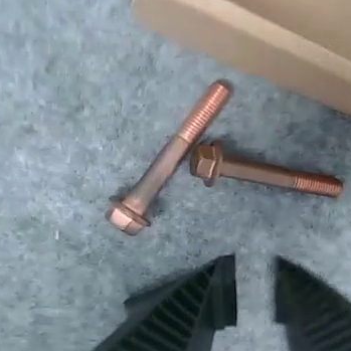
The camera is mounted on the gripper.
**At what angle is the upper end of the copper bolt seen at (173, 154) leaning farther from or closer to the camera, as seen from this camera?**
5 deg farther from the camera

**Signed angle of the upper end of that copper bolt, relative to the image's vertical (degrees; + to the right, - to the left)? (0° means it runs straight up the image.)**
37

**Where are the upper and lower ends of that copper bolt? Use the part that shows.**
(227, 81) and (118, 228)

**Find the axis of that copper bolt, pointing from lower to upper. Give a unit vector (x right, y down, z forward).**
(0.59, -0.81, 0.04)

